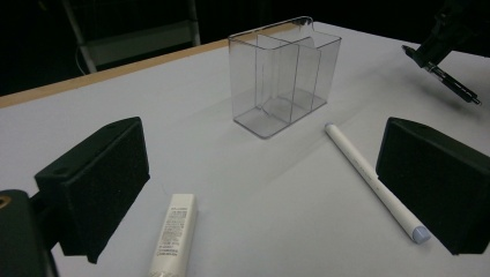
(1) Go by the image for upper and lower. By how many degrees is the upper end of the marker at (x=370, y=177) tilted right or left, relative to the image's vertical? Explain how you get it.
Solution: Ends: upper (x=327, y=124); lower (x=424, y=242)
Result: 39 deg left
